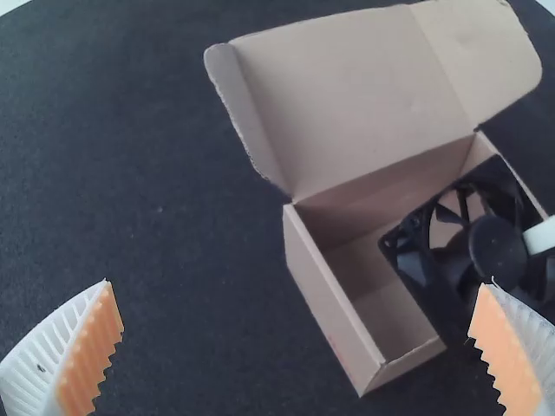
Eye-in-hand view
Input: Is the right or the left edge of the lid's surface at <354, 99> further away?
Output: The right edge.
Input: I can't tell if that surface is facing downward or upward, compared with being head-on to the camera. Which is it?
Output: Upward.
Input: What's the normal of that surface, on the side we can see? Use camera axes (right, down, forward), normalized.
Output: [0.18, -0.16, -0.97]
